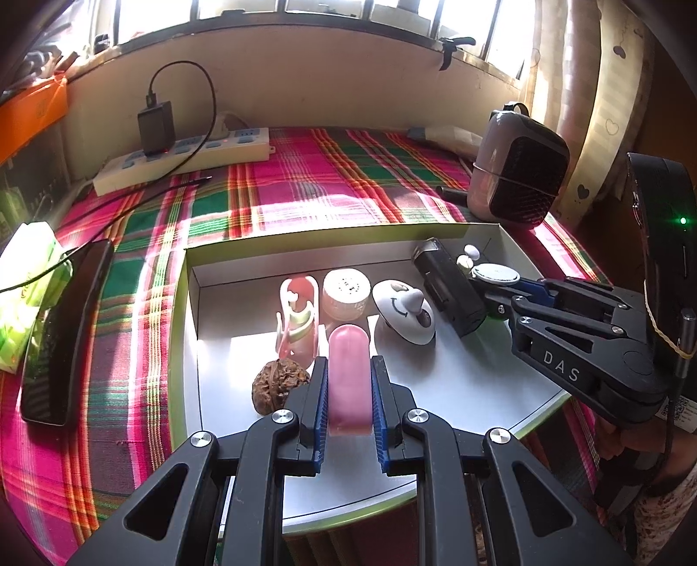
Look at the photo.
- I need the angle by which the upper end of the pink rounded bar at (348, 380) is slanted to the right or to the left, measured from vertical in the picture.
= 1° to the left
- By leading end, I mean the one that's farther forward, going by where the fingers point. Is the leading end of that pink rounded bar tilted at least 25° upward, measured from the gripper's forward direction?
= yes
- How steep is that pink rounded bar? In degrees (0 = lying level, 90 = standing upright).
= 6°
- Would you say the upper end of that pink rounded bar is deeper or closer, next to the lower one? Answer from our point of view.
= deeper
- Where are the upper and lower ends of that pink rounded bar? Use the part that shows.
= (347, 324) and (349, 435)
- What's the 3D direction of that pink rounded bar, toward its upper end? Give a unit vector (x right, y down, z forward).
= x=-0.02, y=-0.81, z=0.58
